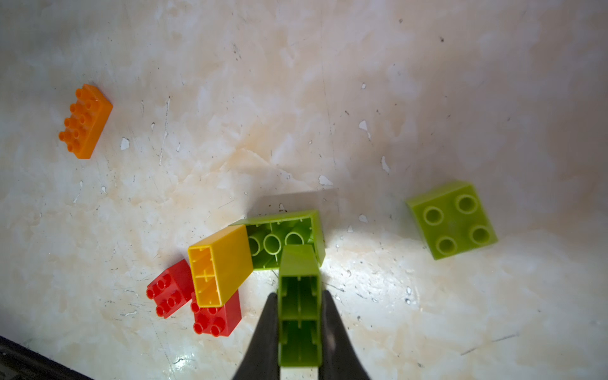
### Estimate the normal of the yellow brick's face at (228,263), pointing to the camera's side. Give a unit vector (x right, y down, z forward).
x=0.96, y=-0.17, z=-0.23

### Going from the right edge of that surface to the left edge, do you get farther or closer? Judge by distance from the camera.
closer

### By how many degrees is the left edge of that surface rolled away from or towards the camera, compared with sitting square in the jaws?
towards by 72 deg

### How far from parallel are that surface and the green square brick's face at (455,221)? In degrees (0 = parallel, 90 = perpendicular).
86 deg

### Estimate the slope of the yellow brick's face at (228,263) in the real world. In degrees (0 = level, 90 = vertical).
87 deg

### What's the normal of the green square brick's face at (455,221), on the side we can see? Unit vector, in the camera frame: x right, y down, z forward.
x=-0.30, y=0.06, z=-0.95

